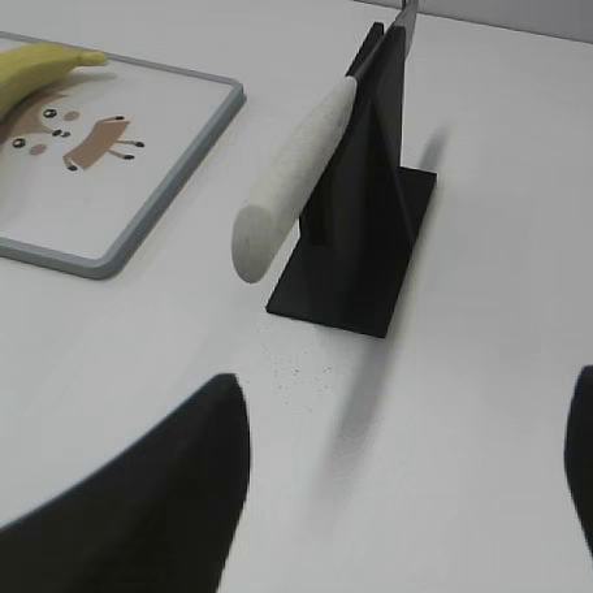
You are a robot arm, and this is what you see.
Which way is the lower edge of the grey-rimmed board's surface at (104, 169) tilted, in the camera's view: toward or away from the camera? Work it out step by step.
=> Normal (right, down, forward): [-0.09, -0.61, -0.78]
Result: toward
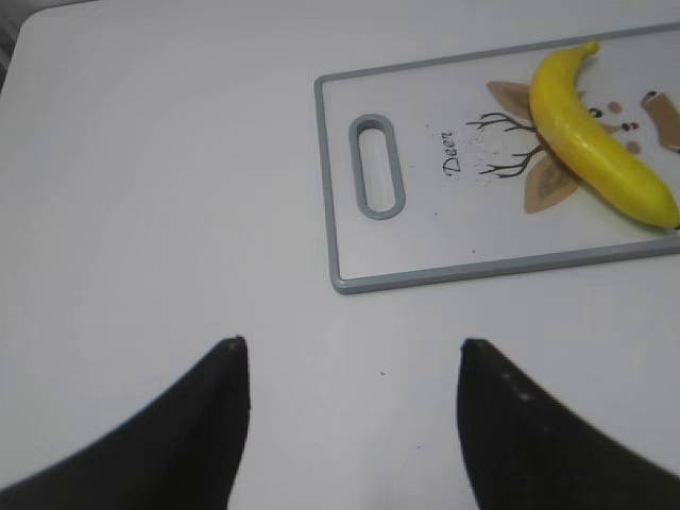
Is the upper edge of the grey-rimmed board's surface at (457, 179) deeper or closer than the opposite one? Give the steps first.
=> Normal (right, down, forward): [-0.10, -0.45, -0.89]
Result: deeper
